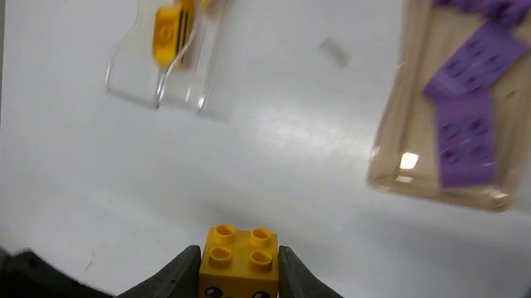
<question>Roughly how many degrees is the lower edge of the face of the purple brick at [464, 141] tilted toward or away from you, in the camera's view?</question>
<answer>2 deg toward me</answer>
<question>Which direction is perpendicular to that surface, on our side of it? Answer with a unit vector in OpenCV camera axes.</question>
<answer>x=-0.49, y=-0.02, z=-0.87</answer>
